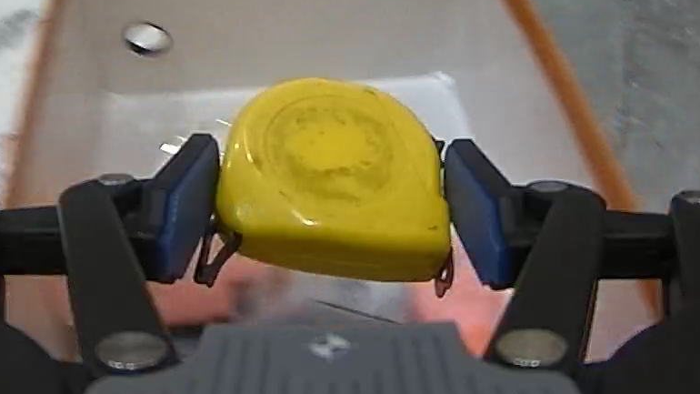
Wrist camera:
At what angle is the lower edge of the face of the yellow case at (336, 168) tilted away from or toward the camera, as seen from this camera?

toward by 33°

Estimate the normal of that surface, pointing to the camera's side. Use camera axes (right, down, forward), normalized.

[0.14, -0.51, -0.85]

